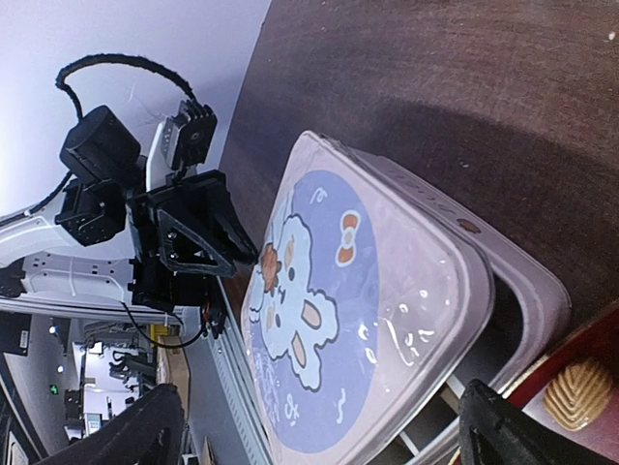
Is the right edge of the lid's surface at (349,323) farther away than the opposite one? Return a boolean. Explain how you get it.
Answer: Normal (right, down, forward): x=-0.86, y=-0.16, z=-0.49
Result: false
